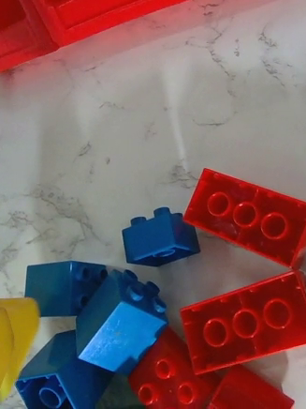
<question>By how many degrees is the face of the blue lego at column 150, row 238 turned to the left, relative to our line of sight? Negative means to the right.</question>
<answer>33</answer>
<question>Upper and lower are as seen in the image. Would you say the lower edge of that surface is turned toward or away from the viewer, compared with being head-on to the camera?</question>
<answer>Toward.</answer>
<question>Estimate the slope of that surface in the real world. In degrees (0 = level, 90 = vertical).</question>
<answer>1°.</answer>
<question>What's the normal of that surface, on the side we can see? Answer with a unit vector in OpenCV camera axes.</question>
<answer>[-0.53, -0.23, -0.82]</answer>
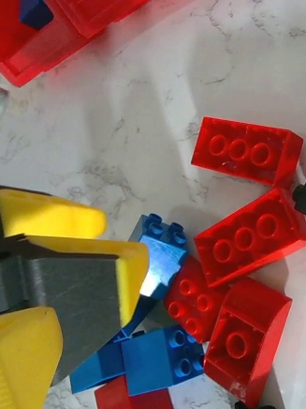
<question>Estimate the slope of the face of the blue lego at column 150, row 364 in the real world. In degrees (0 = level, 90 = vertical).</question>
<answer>1°.</answer>
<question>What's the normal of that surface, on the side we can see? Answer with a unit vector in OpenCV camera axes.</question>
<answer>[-0.72, -0.15, -0.68]</answer>
